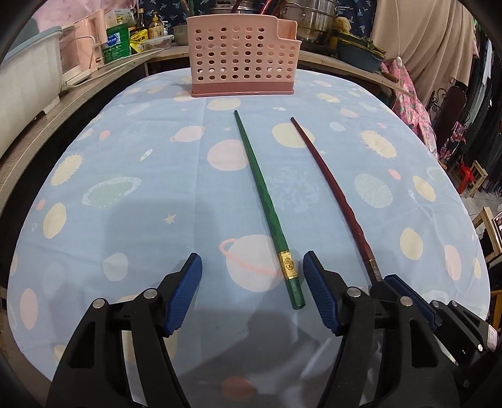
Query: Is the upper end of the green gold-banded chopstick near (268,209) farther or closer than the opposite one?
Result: Farther
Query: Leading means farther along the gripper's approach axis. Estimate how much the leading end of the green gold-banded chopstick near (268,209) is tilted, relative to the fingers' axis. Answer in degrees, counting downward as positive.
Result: -38
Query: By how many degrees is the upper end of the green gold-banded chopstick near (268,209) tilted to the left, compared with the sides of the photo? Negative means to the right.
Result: 18
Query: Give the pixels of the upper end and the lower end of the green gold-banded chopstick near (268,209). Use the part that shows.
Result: (235,110) and (299,309)
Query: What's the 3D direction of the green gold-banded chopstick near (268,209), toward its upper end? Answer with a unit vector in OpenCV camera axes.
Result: [-0.21, -0.79, 0.58]
